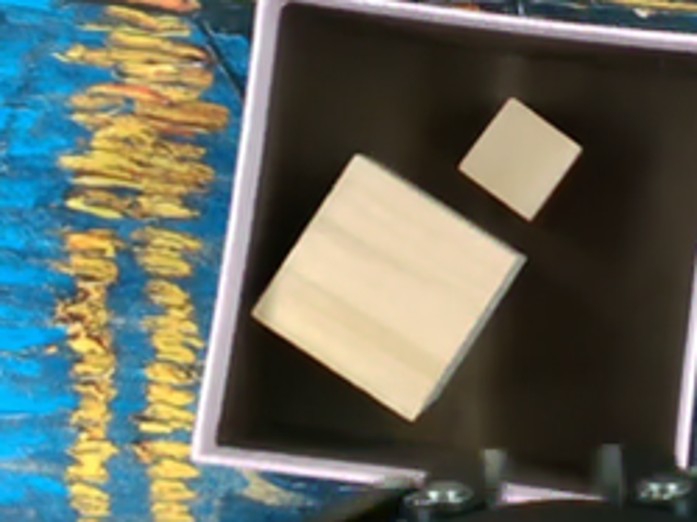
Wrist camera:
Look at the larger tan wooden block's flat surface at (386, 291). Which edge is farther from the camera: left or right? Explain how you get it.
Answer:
Normal (right, down, forward): [-0.19, 0.02, -0.98]
Result: The left edge
